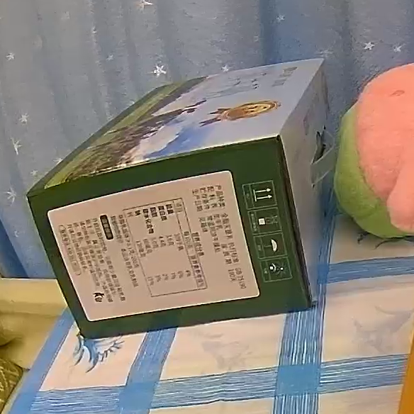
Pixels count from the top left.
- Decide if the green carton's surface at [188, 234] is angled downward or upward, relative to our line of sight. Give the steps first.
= Normal (right, down, forward): (-0.27, 0.41, -0.87)
Result: Down.
